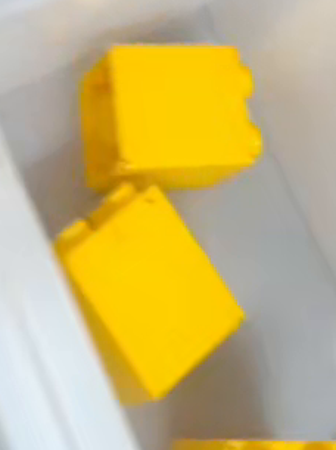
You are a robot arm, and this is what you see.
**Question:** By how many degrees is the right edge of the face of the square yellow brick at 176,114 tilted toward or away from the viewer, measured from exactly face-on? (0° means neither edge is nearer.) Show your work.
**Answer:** Normal (right, down, forward): (0.38, -0.17, -0.91)
Result: 23 deg away.

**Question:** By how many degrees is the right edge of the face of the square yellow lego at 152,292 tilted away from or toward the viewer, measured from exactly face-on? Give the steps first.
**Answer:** Normal (right, down, forward): (0.33, -0.17, -0.93)
Result: 19 deg away.

